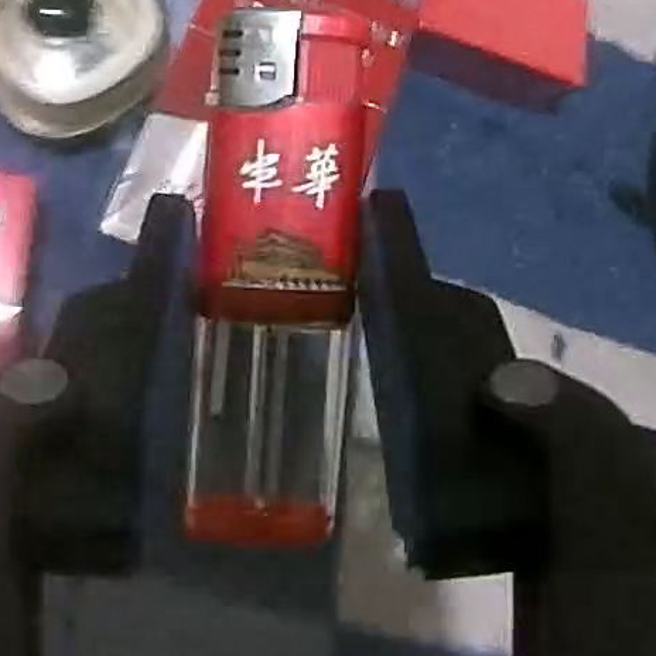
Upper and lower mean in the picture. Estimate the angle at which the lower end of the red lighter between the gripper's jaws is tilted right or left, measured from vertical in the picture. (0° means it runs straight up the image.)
Left by 5°
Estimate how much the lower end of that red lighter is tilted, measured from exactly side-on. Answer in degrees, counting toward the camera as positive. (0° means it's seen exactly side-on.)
4
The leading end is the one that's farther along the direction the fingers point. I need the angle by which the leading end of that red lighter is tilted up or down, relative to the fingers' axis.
Up by 53°
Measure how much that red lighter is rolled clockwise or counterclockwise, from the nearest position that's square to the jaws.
Clockwise by 6°
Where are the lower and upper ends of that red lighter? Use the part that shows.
(251,545) and (298,9)
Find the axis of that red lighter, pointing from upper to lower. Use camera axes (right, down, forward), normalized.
[-0.07, 1.00, -0.01]
